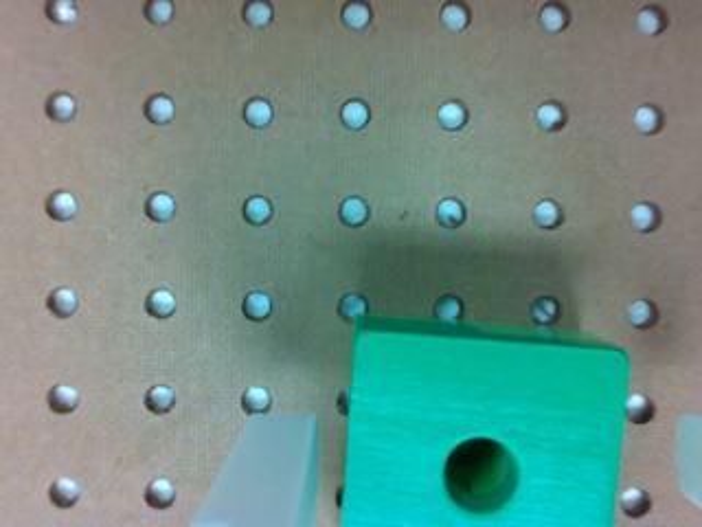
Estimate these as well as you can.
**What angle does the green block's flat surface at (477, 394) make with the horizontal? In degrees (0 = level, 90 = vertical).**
1°.

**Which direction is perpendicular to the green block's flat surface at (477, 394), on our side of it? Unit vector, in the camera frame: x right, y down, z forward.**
[0.01, 0.03, -1.00]

